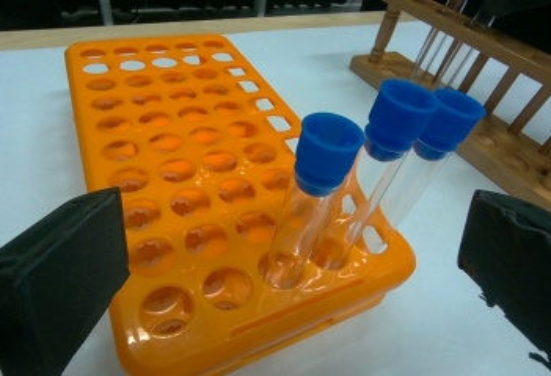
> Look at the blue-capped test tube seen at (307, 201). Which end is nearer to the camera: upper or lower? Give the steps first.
Ends: lower (275, 287); upper (339, 116)
Axis, upper to lower (right, down, forward): [-0.17, 0.66, 0.73]
Result: upper
